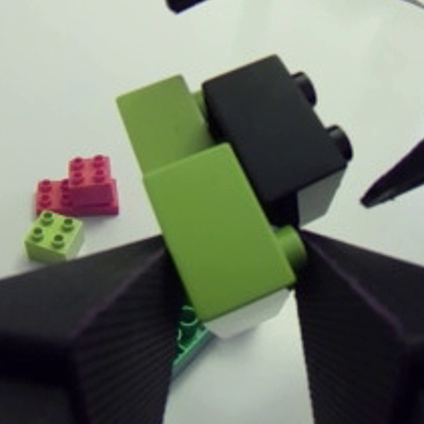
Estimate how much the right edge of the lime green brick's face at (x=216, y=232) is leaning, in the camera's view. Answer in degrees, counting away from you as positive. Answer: -6
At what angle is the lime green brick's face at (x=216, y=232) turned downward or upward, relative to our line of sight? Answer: up by 12°
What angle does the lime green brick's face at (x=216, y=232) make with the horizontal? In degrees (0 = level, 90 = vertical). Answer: 32°
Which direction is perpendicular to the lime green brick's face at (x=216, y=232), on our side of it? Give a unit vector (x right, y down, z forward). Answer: (-0.10, -0.25, -0.96)
